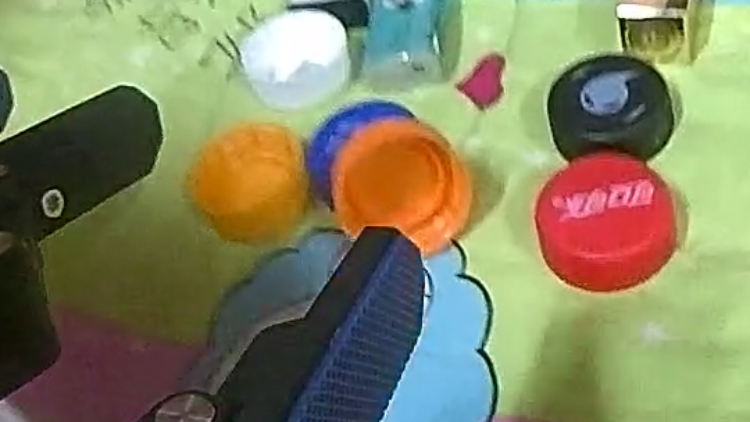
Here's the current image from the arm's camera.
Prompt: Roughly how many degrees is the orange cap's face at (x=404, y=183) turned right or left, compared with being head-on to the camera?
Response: Right by 5°.

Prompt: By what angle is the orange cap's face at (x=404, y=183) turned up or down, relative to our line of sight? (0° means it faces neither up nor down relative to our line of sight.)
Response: Down by 4°.

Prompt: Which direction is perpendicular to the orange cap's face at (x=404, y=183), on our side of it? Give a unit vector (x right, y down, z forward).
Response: [0.05, 0.11, -0.99]

